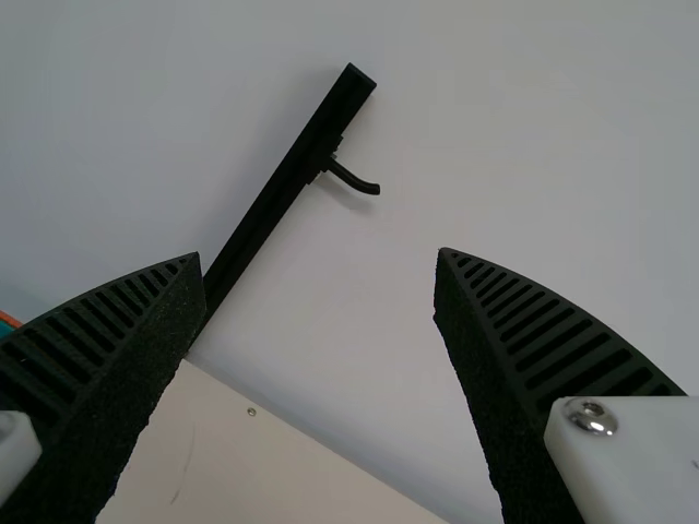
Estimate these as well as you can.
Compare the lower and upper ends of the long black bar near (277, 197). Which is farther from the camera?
Lower.
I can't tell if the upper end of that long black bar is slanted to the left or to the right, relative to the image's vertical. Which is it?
Right.
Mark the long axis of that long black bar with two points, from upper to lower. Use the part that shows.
(366, 75) and (190, 319)
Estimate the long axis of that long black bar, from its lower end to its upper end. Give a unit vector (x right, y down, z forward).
x=0.61, y=-0.73, z=-0.32
